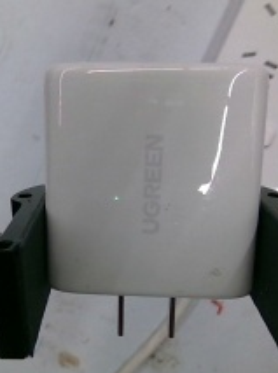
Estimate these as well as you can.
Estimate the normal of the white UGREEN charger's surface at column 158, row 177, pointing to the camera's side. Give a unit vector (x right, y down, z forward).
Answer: [0.01, 0.11, -0.99]
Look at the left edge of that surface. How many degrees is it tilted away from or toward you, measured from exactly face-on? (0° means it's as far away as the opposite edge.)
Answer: 3° toward.
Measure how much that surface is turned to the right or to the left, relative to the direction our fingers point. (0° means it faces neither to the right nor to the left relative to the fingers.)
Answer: 4° left.
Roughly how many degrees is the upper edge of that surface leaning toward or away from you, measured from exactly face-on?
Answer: 5° toward.
